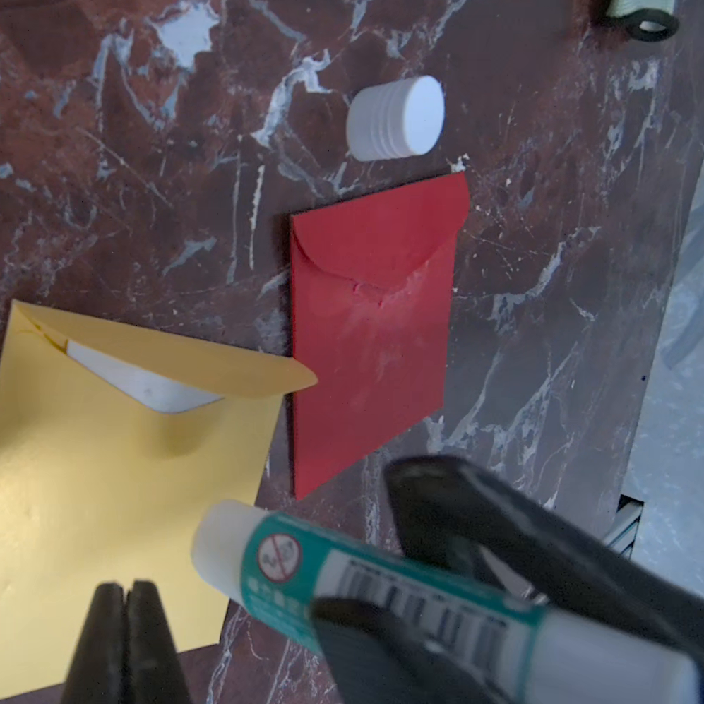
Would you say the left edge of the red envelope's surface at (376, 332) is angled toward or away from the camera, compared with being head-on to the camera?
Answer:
Toward.
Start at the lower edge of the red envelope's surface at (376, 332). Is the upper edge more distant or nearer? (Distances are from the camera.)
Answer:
Nearer.
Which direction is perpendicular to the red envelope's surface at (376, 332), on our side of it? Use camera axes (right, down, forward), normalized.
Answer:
[0.80, 0.27, -0.53]
